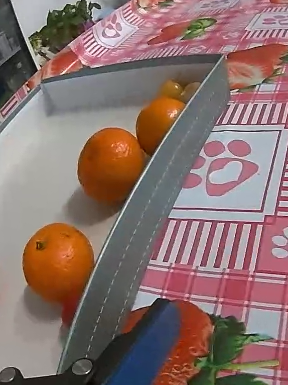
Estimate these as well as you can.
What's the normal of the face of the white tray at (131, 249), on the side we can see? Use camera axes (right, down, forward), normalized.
(0.82, 0.13, -0.55)
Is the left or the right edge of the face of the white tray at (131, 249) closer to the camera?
Left
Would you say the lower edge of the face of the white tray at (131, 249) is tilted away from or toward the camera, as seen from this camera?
Away
